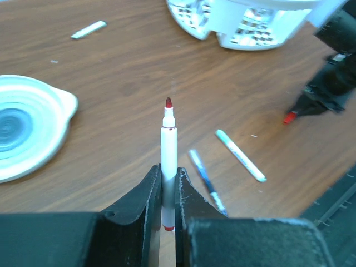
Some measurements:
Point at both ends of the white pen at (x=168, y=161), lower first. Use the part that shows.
(x=168, y=230) and (x=169, y=97)

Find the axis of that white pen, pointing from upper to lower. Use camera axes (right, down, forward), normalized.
x=-0.02, y=0.97, z=0.22

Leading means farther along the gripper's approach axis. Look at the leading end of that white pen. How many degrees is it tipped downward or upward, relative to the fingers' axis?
55° up

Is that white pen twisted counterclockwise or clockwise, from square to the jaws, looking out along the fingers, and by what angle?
1° CW

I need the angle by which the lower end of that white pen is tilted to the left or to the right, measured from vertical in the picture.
1° left

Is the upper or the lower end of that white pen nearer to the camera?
upper

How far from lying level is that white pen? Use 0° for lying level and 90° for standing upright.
39°

